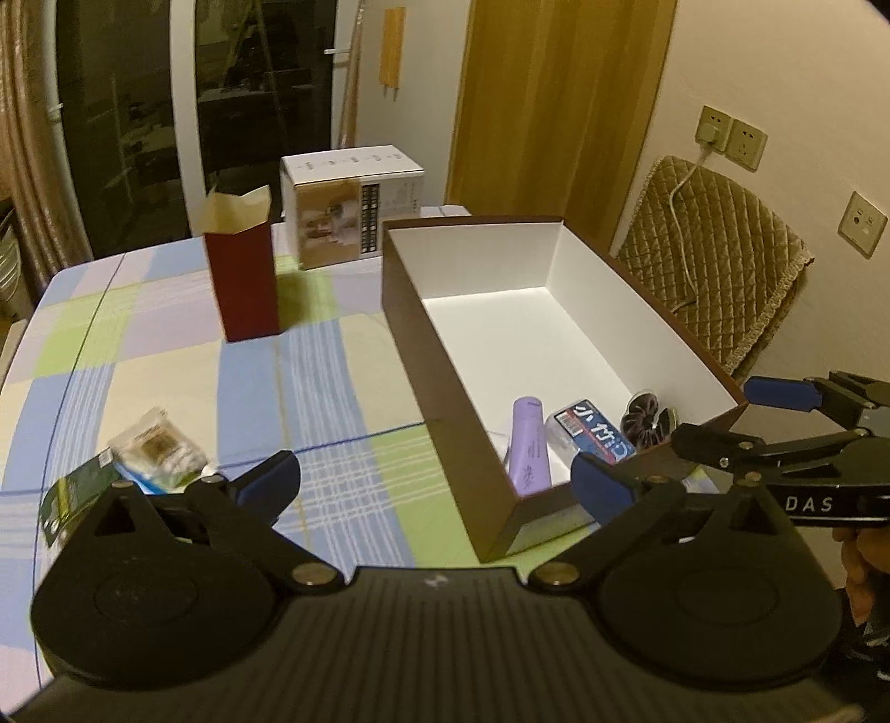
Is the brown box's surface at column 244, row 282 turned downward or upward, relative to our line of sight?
down
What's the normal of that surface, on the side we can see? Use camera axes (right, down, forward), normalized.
x=0.39, y=0.68, z=-0.62
